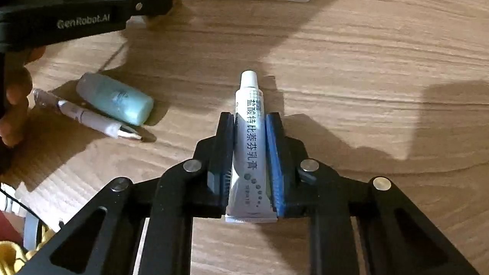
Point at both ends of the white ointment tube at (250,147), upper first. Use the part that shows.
(249,70) and (250,222)
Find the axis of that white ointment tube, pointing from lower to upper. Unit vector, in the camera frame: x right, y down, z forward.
x=0.00, y=-0.88, z=0.47
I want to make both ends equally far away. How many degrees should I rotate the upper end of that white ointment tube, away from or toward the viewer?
turn it 29 deg toward the viewer
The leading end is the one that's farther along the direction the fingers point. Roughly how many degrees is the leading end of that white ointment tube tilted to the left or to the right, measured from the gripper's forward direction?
0 deg
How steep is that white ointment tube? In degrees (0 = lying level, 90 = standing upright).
8 deg
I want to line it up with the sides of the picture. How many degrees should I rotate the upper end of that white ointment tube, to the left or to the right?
turn it 1 deg right
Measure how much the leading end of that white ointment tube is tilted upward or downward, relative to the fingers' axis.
29 deg up
